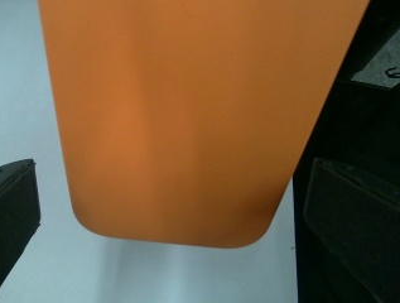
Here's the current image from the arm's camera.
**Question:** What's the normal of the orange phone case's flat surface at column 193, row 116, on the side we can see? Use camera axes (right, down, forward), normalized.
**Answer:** x=0.09, y=0.54, z=-0.83

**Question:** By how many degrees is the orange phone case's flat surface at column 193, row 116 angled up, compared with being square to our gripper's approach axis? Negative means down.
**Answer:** -16

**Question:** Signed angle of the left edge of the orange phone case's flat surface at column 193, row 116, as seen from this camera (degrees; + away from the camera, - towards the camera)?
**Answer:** -5

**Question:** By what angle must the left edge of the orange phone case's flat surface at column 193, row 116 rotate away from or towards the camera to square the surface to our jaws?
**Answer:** turn it towards the camera by 5°

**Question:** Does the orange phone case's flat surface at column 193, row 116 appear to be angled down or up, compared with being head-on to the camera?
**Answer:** down

